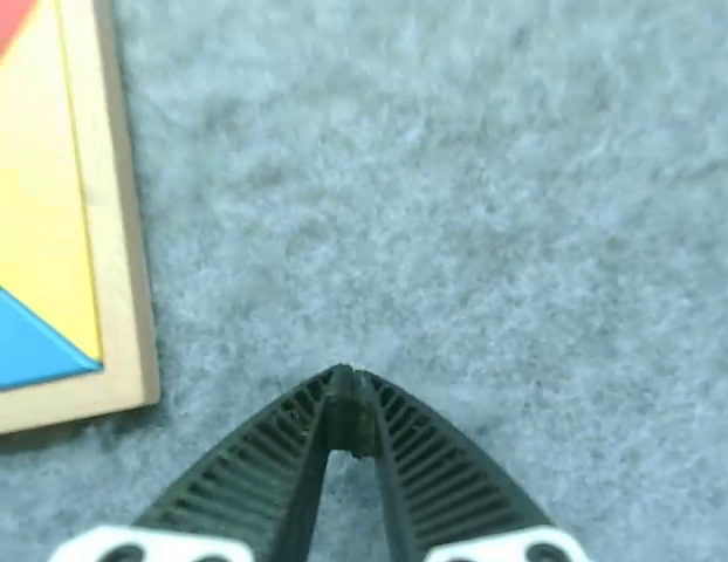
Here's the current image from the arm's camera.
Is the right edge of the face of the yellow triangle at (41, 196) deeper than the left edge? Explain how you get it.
Normal (right, down, forward): [-0.13, -0.12, -0.98]
Result: nope
